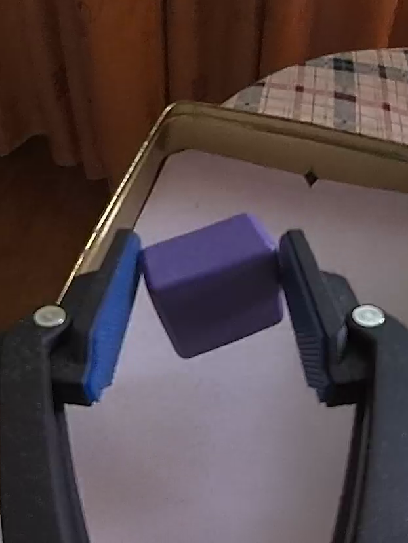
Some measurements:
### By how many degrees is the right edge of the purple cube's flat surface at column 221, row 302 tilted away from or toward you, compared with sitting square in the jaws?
14° away

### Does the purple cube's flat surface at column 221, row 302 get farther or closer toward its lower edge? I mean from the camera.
farther

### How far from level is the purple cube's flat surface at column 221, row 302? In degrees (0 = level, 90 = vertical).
70°

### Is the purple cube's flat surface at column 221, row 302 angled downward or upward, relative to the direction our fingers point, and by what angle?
8° down

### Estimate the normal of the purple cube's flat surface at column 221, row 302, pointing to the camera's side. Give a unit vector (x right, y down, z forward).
[0.25, 0.65, -0.72]

